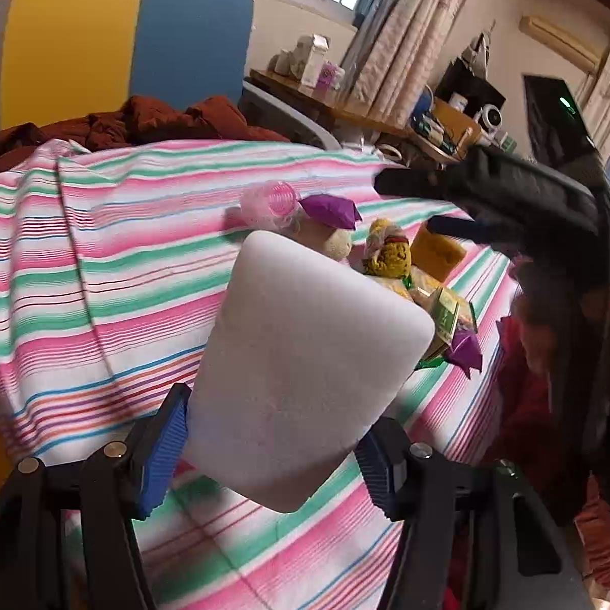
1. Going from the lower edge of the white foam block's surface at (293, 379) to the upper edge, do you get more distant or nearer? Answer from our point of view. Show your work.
Normal (right, down, forward): [-0.18, 0.23, -0.96]
Result: nearer
